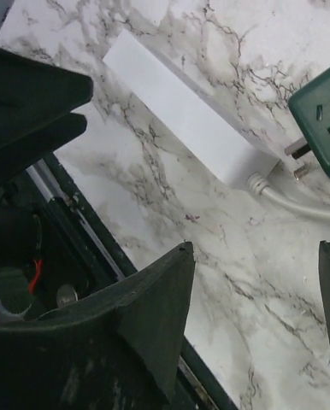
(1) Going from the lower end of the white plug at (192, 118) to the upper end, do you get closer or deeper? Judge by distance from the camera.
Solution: deeper
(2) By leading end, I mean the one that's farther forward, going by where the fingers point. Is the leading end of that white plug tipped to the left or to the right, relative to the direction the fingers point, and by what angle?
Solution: left by 42 deg
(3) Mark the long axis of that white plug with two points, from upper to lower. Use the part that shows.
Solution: (114, 39) and (258, 185)
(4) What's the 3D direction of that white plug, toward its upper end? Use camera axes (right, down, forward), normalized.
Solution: [-0.54, -0.68, 0.51]
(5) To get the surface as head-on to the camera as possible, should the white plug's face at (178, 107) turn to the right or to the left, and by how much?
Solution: turn it right by 40 deg
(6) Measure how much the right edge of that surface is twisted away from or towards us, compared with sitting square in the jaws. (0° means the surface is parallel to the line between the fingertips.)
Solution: towards by 22 deg
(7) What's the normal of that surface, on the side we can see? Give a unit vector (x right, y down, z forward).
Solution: [-0.65, -0.08, -0.76]
